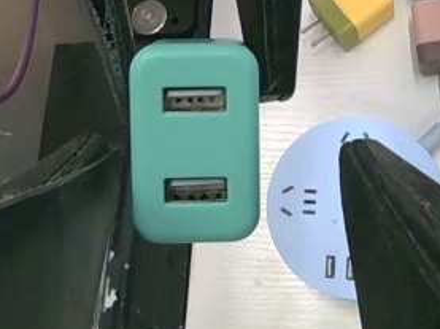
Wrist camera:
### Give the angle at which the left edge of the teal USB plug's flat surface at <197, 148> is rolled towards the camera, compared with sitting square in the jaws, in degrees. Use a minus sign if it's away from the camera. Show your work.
Normal (right, down, forward): (0.02, 0.20, -0.98)
Line between the fingertips: (1.00, 0.01, -0.03)
Result: 2

